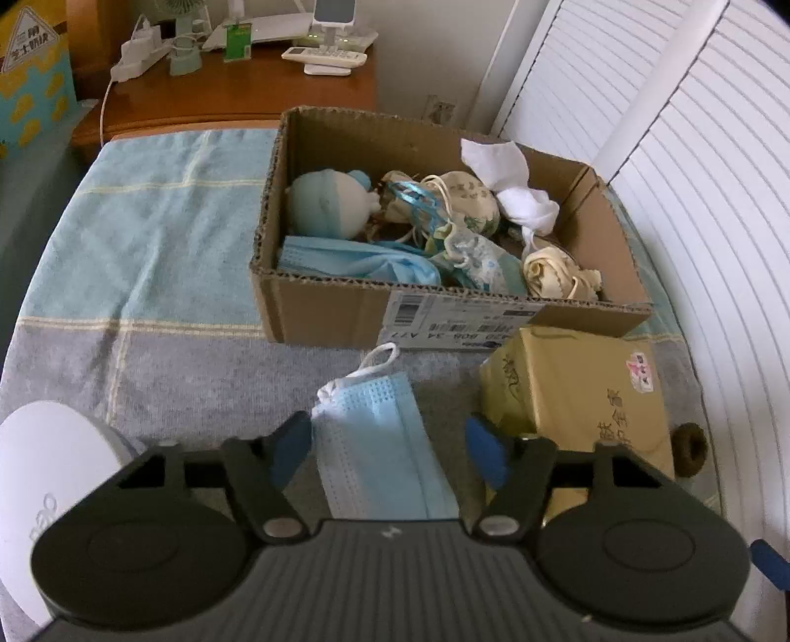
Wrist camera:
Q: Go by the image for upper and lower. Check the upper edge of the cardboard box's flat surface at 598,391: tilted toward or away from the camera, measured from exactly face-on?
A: Away
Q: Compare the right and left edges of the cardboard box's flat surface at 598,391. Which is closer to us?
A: Left
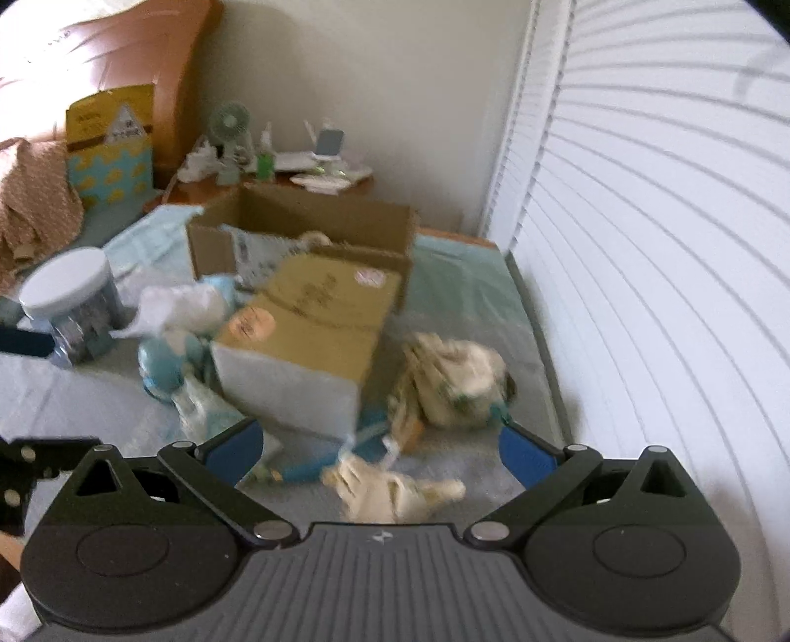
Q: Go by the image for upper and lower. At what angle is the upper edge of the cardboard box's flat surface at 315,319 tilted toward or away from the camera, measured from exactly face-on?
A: 51° away
